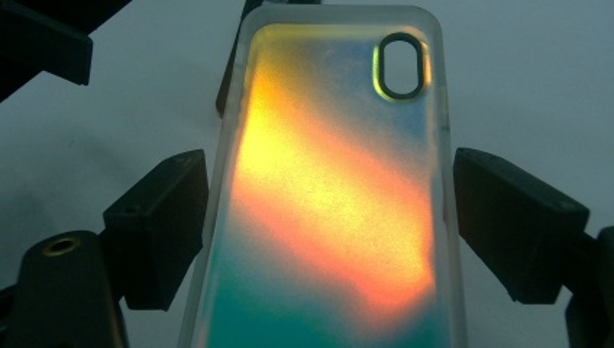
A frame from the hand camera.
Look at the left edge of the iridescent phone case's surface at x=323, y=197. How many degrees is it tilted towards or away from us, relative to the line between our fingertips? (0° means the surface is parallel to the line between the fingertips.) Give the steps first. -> Normal (right, down, forward): x=-0.04, y=-0.31, z=-0.95
Line between the fingertips: x=1.00, y=0.01, z=0.01
Result: Away by 3 degrees
